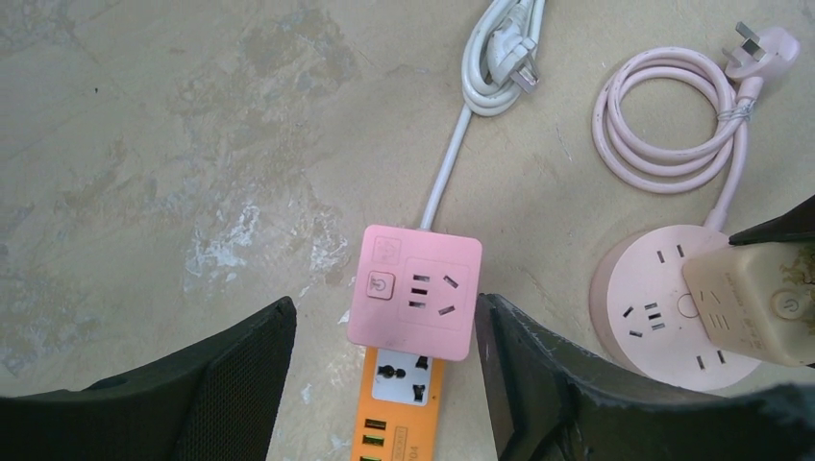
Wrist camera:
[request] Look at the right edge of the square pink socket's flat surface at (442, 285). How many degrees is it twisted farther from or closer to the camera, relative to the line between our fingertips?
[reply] 3 deg closer to the camera
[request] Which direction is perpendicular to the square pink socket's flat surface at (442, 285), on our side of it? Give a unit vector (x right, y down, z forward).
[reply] (-0.06, -0.16, -0.98)
